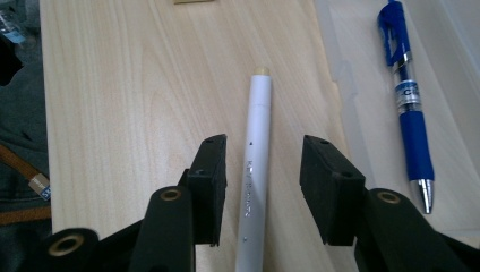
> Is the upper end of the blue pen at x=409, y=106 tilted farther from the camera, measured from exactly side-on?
Yes.
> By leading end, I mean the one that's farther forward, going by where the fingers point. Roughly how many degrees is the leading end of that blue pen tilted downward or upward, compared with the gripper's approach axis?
49° upward.
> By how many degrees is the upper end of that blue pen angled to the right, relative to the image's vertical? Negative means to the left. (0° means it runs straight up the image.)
-10
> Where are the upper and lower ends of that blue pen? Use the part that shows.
x=389, y=0 and x=428, y=213
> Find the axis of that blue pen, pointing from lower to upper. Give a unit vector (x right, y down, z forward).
(0.11, -0.91, 0.39)
